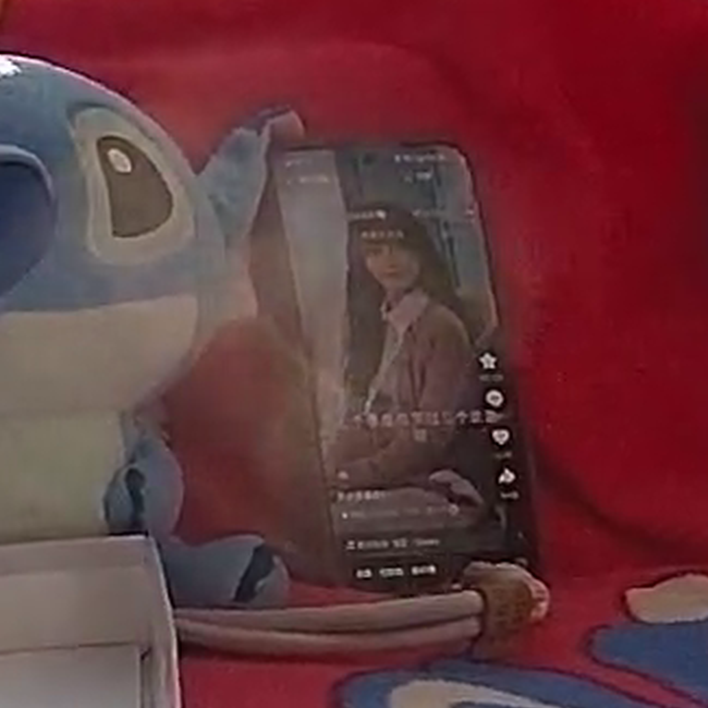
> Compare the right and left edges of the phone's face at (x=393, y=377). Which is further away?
the right edge
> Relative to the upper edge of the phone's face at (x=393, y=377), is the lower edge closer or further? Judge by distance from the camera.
closer
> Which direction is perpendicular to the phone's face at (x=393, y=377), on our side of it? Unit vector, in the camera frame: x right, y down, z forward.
[0.15, -0.28, -0.95]
